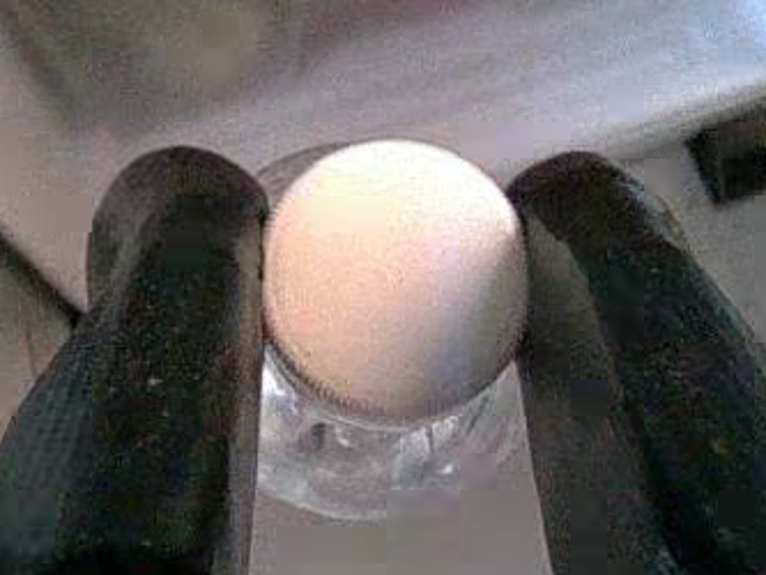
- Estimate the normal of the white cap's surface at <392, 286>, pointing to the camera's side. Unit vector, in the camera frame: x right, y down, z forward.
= [0.14, -0.17, -0.97]
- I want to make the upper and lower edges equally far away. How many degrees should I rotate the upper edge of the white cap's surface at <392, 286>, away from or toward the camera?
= Turn it toward the camera by 10 degrees
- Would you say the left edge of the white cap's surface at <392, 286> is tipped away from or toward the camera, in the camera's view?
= Toward the camera
